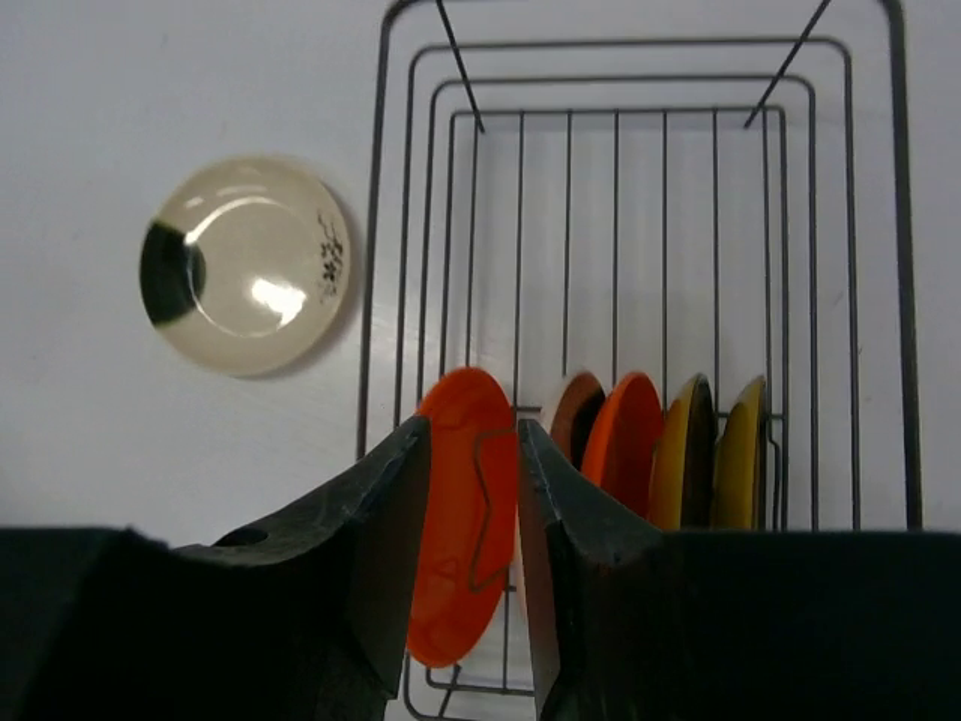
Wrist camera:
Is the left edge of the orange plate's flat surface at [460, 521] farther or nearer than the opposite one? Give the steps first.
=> Normal (right, down, forward): [0.83, 0.02, -0.56]
Result: nearer
